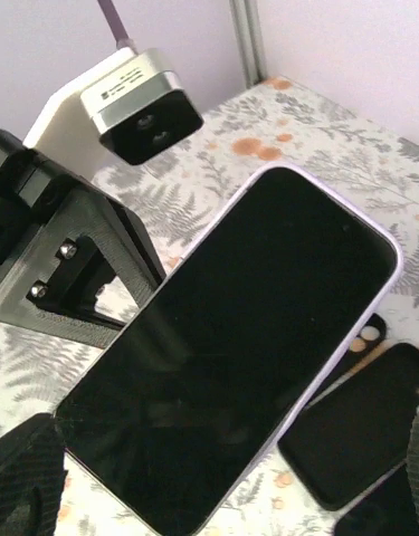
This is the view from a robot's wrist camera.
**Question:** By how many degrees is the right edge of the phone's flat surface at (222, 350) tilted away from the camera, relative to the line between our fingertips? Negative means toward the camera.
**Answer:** 5

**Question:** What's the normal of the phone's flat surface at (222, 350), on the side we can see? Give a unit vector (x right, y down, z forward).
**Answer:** x=0.01, y=-0.26, z=-0.97

